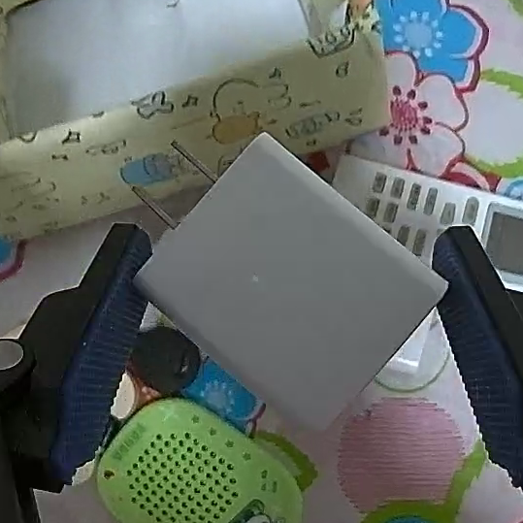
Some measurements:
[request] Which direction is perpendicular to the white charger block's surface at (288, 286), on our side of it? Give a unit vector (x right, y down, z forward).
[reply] [-0.09, -0.06, -0.99]
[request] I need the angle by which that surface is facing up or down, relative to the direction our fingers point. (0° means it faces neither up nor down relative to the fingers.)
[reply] Up by 35 deg
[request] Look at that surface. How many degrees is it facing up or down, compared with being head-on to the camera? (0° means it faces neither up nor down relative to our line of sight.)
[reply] Up by 1 deg
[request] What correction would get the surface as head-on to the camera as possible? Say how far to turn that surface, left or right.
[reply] Turn it right by 2 deg
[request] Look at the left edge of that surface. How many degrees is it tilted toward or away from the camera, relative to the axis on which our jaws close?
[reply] Away by 2 deg
